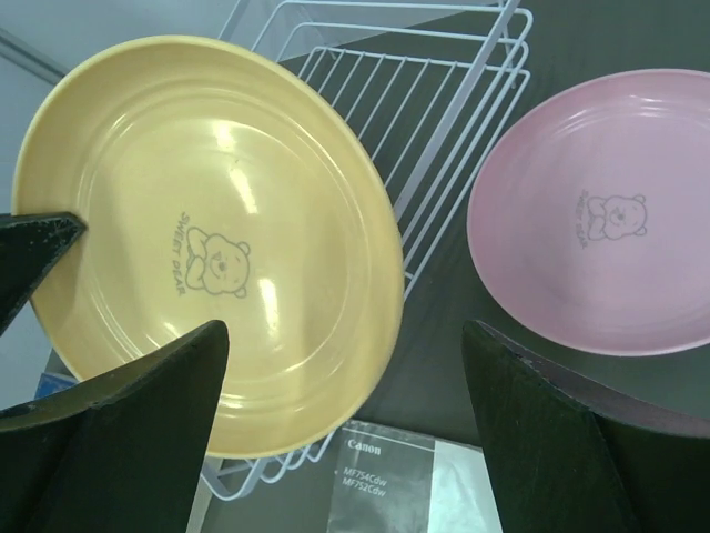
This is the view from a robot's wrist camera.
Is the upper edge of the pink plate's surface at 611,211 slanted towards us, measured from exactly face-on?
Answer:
nope
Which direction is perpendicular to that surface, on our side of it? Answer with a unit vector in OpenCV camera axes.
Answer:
(-0.54, -0.28, -0.80)
